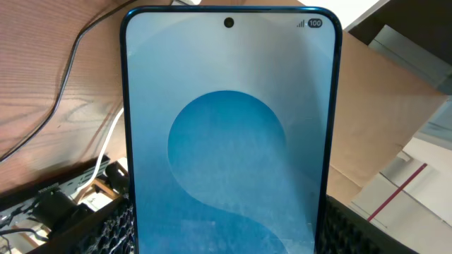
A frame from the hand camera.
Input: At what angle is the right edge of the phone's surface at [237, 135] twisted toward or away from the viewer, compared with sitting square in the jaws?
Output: Toward the viewer by 2°.
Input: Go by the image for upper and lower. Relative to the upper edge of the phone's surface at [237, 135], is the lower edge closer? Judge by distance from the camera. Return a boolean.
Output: False
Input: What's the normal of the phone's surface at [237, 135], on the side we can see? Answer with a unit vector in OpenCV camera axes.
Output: (-0.03, 0.19, -0.98)
